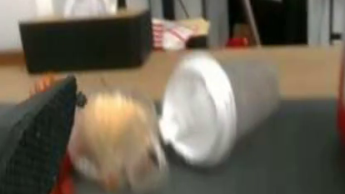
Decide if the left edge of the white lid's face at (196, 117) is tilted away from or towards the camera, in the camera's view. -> Away from the camera
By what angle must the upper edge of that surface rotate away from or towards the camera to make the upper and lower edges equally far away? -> Turn it away from the camera by 10°
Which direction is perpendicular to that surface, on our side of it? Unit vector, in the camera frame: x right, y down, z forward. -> [-0.58, 0.12, -0.80]
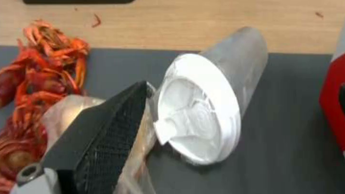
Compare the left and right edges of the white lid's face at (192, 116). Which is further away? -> The left edge
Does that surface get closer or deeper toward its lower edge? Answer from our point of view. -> Deeper
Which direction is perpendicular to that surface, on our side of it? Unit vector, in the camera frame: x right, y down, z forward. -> [-0.55, 0.41, -0.73]
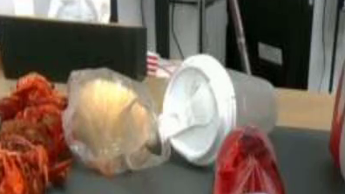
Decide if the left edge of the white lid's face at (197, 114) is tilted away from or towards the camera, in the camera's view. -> Away from the camera
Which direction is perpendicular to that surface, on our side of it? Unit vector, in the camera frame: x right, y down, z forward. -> [-0.59, -0.01, -0.80]
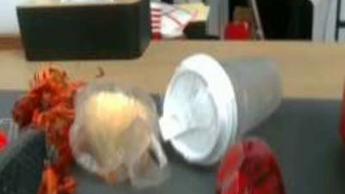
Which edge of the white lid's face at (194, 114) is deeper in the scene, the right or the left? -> The left edge
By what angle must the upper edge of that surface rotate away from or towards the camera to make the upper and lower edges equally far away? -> Turn it away from the camera by 12°
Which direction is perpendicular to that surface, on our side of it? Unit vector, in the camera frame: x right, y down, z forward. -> [-0.62, 0.14, -0.77]
